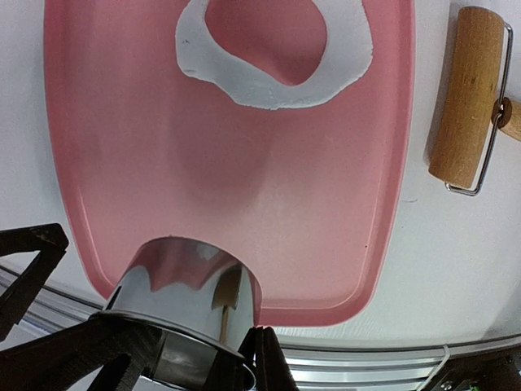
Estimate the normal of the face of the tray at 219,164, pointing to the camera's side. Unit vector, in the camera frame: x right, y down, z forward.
(-0.05, 0.38, -0.92)
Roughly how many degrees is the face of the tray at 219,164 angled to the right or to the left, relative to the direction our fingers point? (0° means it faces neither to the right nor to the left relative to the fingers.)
left by 4 degrees
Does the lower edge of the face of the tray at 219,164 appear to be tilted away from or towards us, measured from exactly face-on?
away
